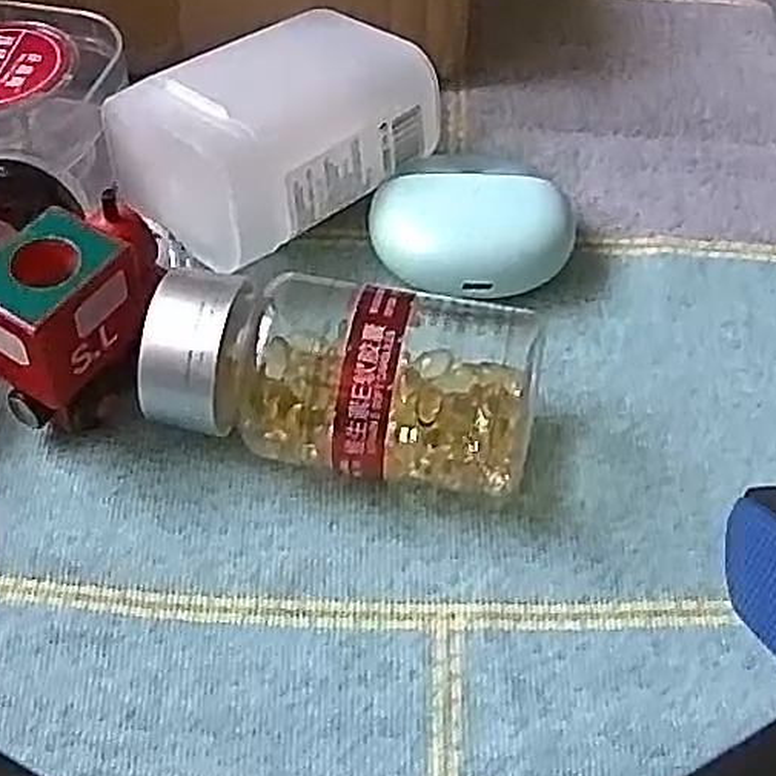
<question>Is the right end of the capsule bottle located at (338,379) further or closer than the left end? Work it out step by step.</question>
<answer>Ends: right (535,409); left (141,346)
Axis, left to right (right, down, forward): (0.98, 0.15, -0.11)
Result: closer</answer>
